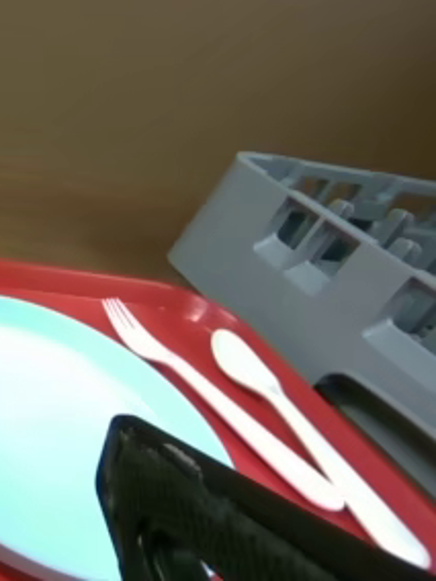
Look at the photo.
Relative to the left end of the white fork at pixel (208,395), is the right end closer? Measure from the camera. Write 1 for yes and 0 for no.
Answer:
1
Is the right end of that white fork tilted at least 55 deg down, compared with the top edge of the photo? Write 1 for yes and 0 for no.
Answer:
0
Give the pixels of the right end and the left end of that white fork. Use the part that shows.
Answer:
(342,507) and (101,305)
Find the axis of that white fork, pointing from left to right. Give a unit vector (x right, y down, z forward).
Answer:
x=0.70, y=0.55, z=-0.46
